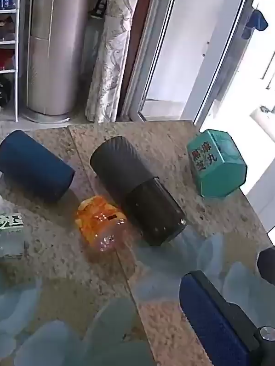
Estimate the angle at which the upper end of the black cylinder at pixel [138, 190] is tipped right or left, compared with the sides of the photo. left by 35 degrees
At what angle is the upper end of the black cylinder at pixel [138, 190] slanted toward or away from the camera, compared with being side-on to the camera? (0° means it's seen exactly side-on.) away by 15 degrees
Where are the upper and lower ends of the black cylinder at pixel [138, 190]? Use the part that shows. [103, 142] and [170, 239]
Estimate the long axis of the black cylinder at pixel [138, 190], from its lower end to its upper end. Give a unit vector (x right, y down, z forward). [-0.56, -0.78, 0.28]
